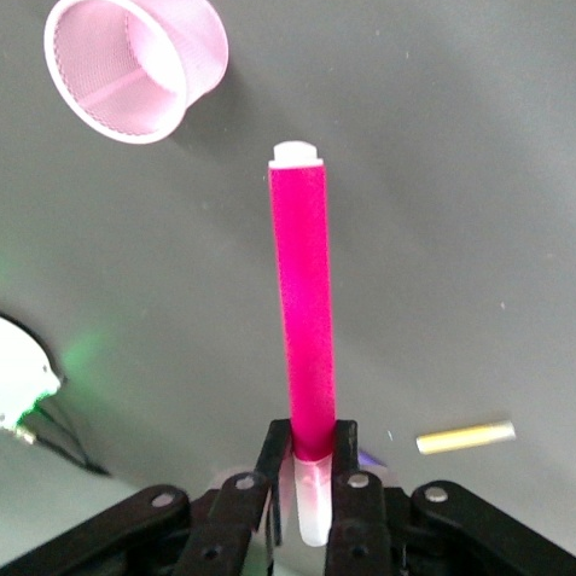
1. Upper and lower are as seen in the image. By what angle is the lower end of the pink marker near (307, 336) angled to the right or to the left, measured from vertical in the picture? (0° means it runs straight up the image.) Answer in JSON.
{"direction": "right", "degrees": 3}
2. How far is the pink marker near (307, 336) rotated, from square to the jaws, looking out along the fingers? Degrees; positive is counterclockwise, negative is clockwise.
0
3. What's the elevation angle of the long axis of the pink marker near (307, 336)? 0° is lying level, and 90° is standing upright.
19 degrees
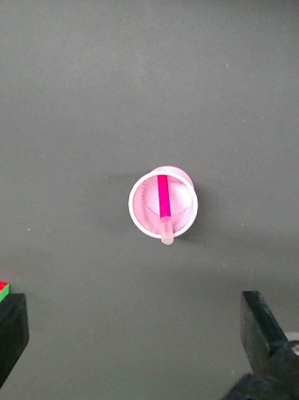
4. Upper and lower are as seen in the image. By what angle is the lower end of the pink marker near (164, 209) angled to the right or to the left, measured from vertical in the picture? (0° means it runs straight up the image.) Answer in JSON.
{"direction": "right", "degrees": 4}
